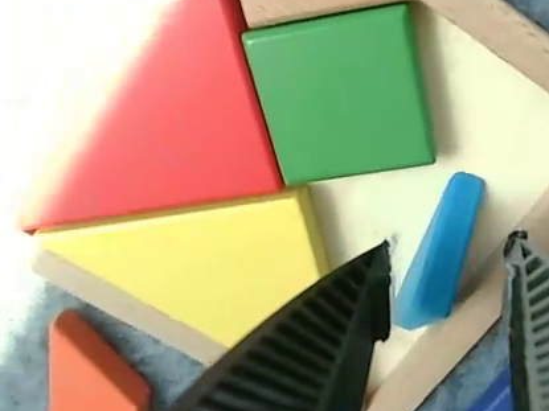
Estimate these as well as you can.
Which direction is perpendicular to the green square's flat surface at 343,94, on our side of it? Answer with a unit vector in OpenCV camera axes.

[-0.27, 0.45, -0.85]

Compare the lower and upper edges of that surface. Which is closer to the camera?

Upper.

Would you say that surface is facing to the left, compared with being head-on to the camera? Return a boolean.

True

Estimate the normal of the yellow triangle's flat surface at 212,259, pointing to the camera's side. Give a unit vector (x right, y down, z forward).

[-0.27, 0.45, -0.85]

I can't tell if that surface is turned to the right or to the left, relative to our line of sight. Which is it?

Left.

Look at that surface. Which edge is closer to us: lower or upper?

Upper.

